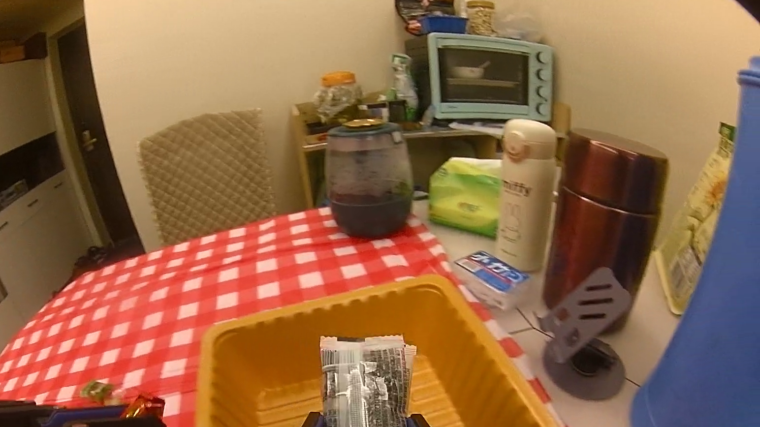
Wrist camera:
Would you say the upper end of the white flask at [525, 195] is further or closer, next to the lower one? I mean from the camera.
Closer
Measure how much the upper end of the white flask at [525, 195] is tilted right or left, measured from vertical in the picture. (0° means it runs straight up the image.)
5° right
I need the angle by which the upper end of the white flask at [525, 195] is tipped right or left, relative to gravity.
1° left
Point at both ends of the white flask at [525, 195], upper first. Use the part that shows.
[530, 119] and [516, 271]
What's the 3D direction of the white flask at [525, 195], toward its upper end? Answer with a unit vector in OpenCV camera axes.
(-0.08, -0.92, -0.38)
